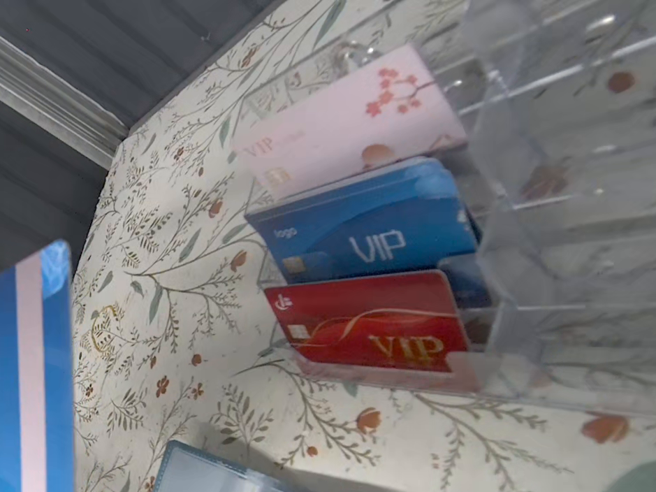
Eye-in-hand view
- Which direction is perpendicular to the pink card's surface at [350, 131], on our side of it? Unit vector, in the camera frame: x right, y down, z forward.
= (-0.39, 0.73, -0.56)
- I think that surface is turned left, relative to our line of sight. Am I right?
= Yep
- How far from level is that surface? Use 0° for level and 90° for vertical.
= 76°
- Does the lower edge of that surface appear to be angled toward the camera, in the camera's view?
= Nope
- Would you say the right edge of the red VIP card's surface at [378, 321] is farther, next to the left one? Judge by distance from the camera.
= Nope
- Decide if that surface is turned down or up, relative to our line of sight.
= Down
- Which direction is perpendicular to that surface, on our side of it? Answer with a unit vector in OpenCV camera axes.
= (-0.51, 0.55, -0.67)
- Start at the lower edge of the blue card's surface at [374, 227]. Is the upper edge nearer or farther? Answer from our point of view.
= Nearer
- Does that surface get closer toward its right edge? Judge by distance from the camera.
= Yep
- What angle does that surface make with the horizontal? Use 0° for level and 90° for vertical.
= 64°
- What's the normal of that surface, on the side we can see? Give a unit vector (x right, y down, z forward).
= (-0.49, 0.58, -0.65)
